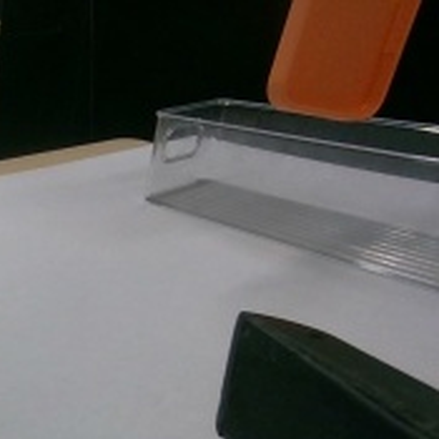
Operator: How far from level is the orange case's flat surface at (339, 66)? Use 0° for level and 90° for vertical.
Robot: 83°.
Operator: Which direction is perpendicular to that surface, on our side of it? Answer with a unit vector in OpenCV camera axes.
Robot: [-0.19, 0.17, -0.97]
